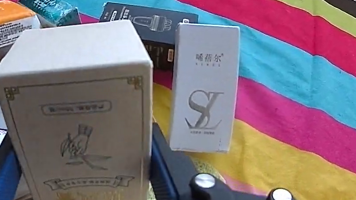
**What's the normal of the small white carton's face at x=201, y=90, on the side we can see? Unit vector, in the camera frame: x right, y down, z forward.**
(0.08, 0.11, -0.99)

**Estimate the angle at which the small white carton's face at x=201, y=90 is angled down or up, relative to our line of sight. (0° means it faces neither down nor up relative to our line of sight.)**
4° down

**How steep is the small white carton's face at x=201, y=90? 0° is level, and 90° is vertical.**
35°

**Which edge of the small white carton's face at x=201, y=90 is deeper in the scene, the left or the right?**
the right edge

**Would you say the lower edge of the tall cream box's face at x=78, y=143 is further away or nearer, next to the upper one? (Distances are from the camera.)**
further away

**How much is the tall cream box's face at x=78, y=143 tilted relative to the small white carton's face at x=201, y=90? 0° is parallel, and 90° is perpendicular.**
26°

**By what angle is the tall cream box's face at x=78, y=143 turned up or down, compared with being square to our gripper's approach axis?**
5° down

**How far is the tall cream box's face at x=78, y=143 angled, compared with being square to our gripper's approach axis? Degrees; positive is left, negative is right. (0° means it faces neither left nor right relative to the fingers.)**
1

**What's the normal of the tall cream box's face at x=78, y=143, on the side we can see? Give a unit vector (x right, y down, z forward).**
(0.29, 0.48, -0.83)

